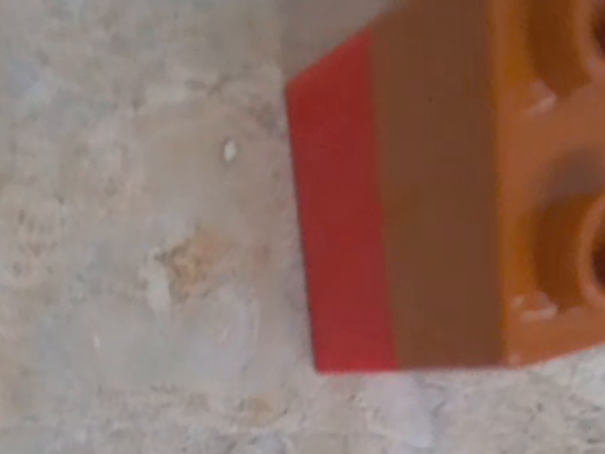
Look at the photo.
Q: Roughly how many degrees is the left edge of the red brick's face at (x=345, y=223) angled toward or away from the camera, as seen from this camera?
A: 59° away from the camera.
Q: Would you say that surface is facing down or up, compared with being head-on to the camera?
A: Down.
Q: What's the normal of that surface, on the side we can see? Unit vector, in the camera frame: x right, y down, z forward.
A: (-0.87, 0.14, -0.48)
